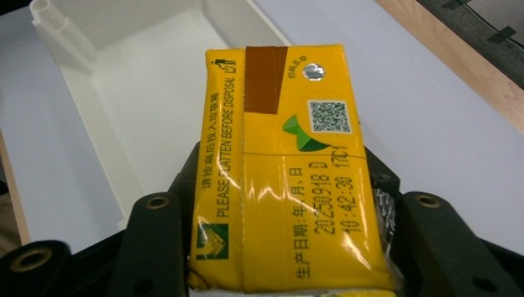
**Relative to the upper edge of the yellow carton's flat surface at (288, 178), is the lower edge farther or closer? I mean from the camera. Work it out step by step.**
Normal (right, down, forward): x=-0.04, y=-0.42, z=-0.91
Result: closer

